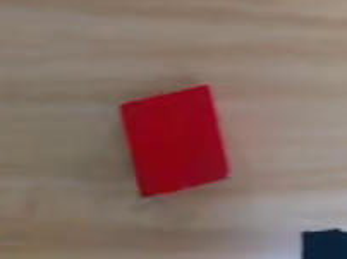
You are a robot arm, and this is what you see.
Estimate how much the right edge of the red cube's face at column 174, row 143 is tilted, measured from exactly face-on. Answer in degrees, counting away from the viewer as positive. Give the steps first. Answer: Normal (right, down, forward): [-0.06, -0.05, -1.00]
Result: -3
